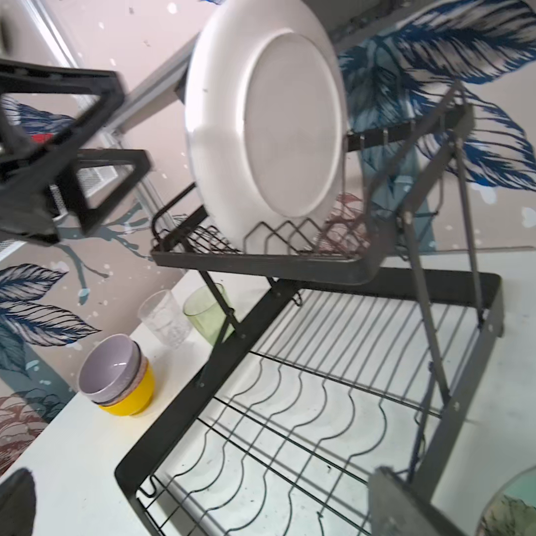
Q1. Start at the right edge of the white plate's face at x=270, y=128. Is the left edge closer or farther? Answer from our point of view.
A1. Closer

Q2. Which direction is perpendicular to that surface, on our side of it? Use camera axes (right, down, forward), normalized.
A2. (0.75, 0.11, -0.65)

